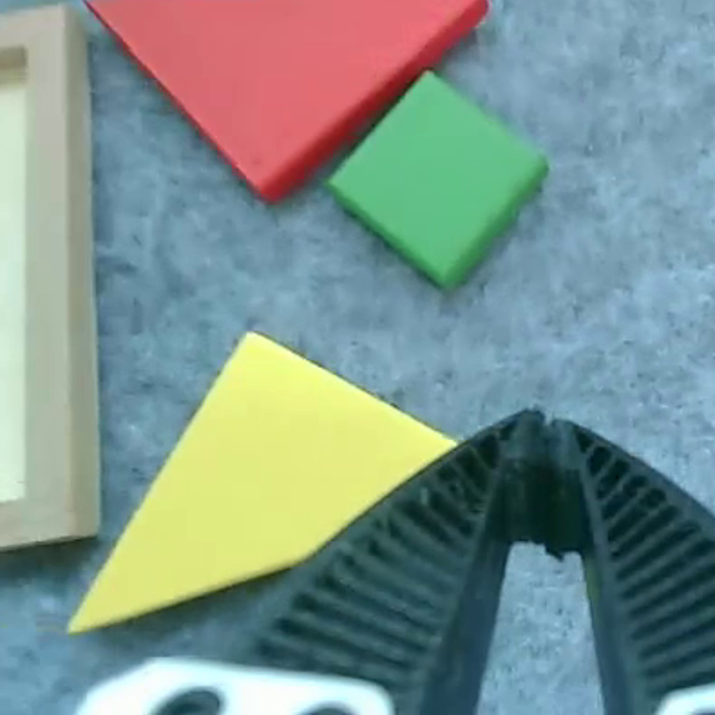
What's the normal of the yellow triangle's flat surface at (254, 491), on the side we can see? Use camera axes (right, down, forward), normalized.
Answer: (-0.31, -0.15, -0.94)
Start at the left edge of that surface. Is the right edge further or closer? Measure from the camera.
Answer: Closer
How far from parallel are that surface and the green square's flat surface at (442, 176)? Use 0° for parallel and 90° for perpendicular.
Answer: 2 deg
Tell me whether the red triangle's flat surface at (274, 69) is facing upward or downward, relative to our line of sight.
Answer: Up
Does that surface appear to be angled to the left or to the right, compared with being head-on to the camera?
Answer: Left
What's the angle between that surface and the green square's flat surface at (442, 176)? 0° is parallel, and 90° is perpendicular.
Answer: 2 deg
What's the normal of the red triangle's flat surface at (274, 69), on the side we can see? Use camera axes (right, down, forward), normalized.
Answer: (-0.34, -0.15, -0.93)
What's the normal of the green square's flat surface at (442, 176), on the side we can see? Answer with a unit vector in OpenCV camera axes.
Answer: (-0.32, -0.13, -0.94)
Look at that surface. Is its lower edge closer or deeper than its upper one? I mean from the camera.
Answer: Closer
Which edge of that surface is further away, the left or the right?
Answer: Left
